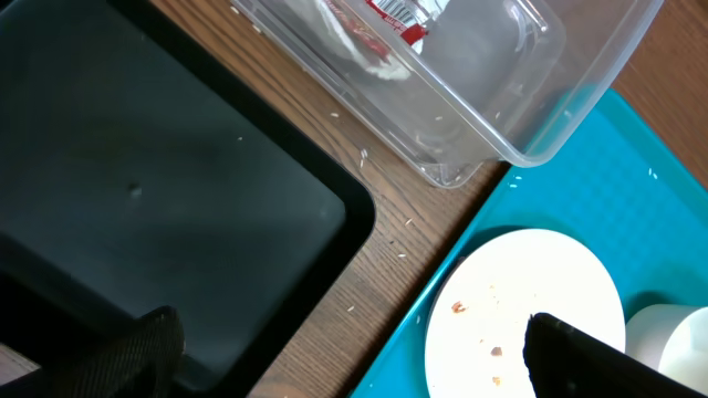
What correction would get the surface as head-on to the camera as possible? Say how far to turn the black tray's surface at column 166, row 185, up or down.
turn it 3 degrees down
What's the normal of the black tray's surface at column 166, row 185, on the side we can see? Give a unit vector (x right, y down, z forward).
[0.25, -0.02, -0.97]
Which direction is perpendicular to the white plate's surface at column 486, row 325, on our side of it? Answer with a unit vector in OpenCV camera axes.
[0.25, 0.00, -0.97]
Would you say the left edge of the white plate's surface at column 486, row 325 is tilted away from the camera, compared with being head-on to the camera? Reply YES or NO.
NO
